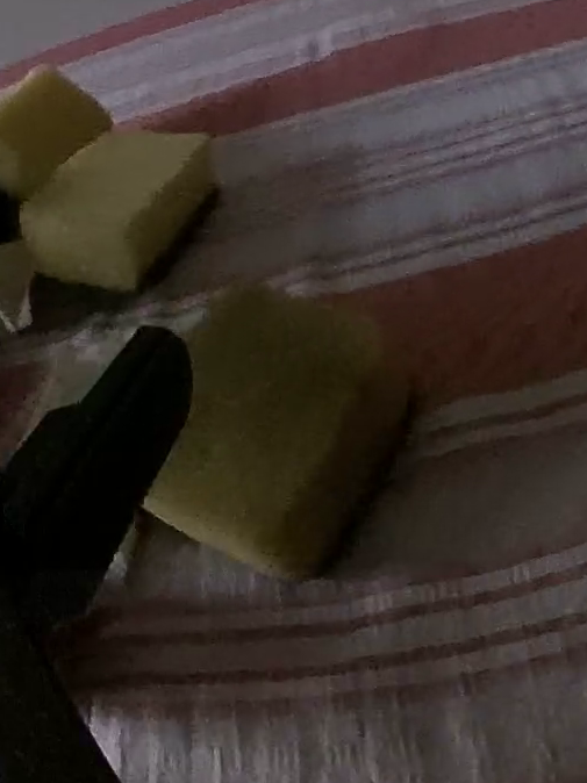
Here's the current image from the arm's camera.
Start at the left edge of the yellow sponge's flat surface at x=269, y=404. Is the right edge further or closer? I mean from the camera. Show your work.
Normal (right, down, forward): x=-0.31, y=-0.50, z=-0.81
Result: Closer.
